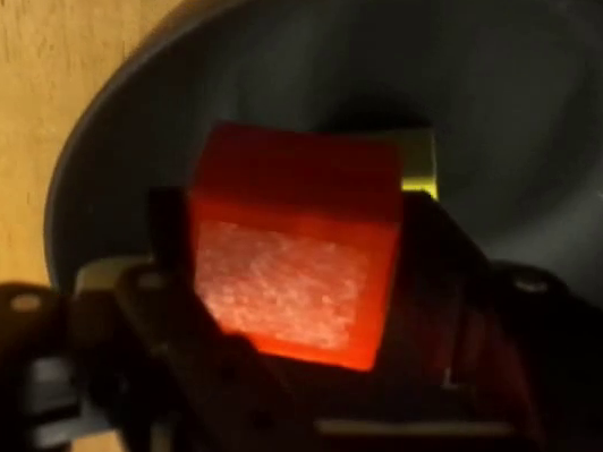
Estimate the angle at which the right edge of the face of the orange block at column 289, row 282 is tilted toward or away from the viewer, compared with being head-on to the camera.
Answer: Toward the viewer by 4°.
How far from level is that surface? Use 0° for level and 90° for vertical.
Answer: 9°.
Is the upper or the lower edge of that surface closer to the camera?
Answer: The upper edge.
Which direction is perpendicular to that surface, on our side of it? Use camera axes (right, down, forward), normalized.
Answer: (-0.03, 0.59, -0.81)
